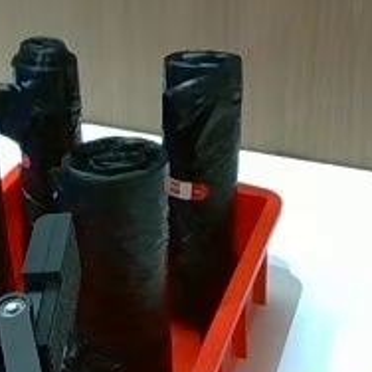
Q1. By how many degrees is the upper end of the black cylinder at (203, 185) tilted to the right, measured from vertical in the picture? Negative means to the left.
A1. 1

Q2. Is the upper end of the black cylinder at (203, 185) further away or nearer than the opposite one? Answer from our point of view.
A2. nearer

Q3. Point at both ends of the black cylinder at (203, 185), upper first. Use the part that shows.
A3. (205, 52) and (200, 329)

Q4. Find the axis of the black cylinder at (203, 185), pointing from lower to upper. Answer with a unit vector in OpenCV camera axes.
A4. [0.01, -0.89, -0.45]

